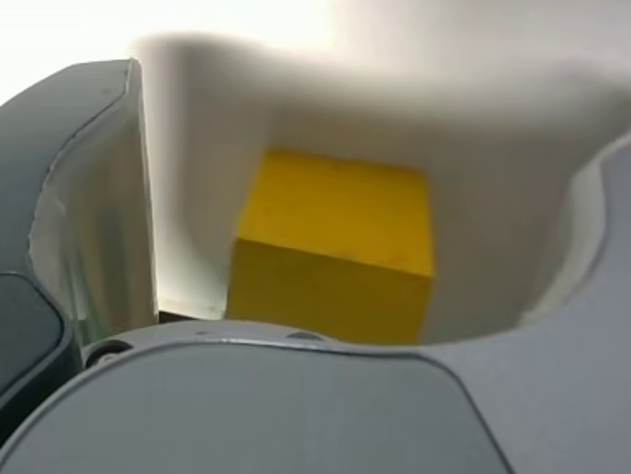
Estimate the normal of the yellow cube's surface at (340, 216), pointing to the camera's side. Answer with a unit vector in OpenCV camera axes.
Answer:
(0.18, -0.80, -0.57)
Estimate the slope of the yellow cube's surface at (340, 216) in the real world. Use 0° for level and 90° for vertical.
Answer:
88°.
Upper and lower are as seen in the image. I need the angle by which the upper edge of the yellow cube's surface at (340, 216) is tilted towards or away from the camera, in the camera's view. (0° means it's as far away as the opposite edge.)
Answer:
Away from the camera by 57°.
